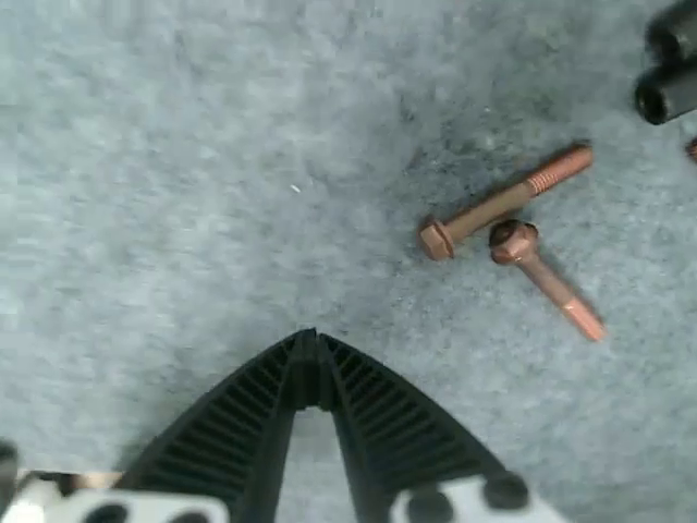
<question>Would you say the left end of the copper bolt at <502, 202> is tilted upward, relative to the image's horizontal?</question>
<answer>Nope</answer>
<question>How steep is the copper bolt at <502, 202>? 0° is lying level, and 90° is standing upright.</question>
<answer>4°</answer>
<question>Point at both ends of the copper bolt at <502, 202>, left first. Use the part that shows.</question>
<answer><423, 248> and <592, 151></answer>
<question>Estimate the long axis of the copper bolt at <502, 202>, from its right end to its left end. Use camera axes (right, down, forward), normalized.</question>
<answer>x=-0.87, y=0.50, z=0.00</answer>
